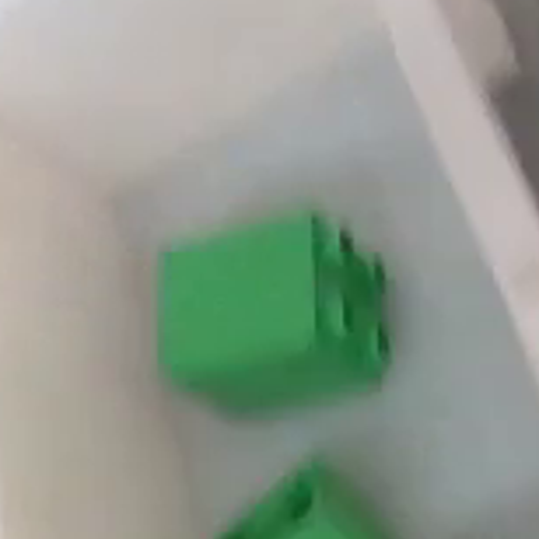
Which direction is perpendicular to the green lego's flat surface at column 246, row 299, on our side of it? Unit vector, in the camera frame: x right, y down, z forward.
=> [-0.45, -0.33, -0.83]
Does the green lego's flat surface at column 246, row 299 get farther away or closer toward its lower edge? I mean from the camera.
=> Closer.
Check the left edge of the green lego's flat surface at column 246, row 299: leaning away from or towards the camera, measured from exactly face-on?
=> Away from the camera.
